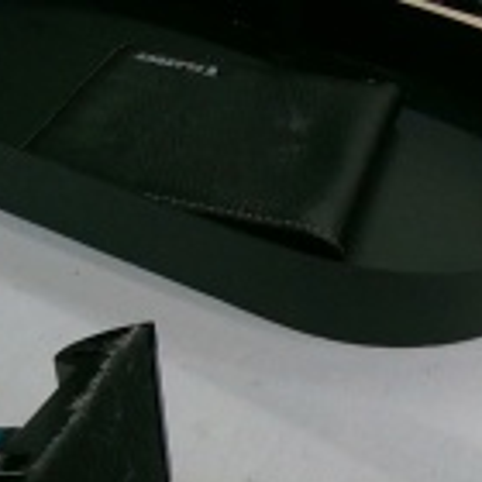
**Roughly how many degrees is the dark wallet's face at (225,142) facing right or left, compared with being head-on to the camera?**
6° left

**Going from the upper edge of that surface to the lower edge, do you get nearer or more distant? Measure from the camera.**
Nearer

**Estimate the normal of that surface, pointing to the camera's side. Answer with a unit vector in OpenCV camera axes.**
(-0.05, -0.78, -0.62)

